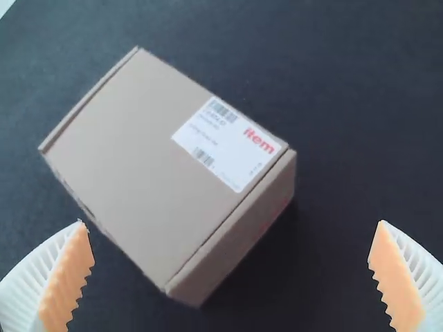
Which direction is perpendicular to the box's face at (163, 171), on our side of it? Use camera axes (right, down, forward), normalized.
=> [-0.14, -0.44, -0.89]
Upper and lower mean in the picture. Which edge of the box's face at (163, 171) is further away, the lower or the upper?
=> the upper edge
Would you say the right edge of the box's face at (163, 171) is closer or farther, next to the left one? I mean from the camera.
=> closer
